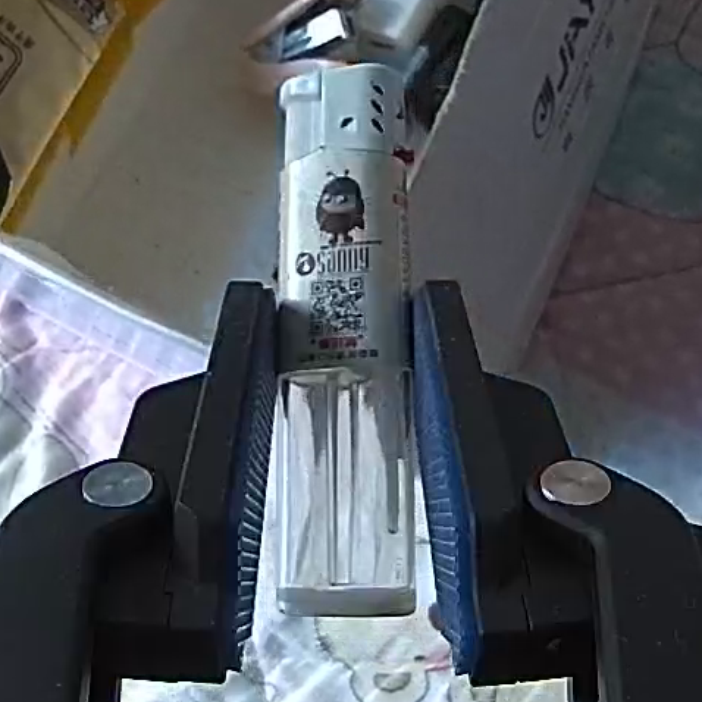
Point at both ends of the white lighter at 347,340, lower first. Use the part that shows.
343,614 and 349,63
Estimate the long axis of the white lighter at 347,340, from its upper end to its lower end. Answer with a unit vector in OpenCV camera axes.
(-0.01, 0.97, -0.25)
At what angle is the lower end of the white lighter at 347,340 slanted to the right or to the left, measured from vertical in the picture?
1 deg left
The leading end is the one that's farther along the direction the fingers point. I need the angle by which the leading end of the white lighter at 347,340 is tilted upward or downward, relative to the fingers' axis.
44 deg up
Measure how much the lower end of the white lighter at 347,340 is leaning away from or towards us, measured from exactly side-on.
16 deg towards
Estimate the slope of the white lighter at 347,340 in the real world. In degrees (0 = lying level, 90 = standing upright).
6 deg
